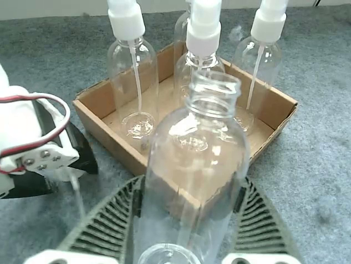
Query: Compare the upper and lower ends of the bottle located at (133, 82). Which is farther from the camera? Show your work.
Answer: Ends: lower (138, 154); upper (127, 0)
Axis, upper to lower (right, down, forward): x=-0.06, y=0.68, z=0.73
Result: the lower end
